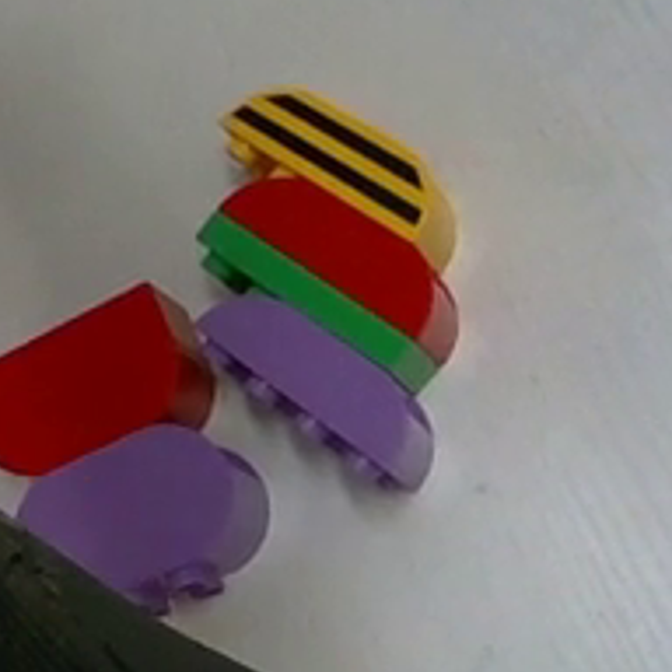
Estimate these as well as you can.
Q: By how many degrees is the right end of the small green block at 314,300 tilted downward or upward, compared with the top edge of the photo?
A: downward by 31 degrees
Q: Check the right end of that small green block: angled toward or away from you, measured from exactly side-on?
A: toward me
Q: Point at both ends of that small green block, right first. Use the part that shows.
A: 435,372 and 199,232
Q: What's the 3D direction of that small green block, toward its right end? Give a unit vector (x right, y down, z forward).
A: x=0.78, y=0.52, z=-0.35
